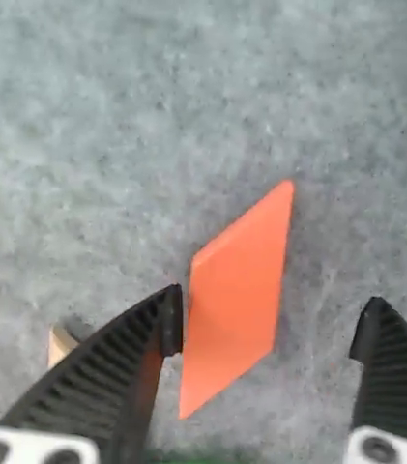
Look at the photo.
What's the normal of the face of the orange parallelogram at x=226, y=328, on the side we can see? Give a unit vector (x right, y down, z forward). x=0.09, y=0.27, z=-0.96
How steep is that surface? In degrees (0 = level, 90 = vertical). 4°
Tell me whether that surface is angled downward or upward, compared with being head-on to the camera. Downward
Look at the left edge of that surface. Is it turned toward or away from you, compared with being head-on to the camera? Toward me
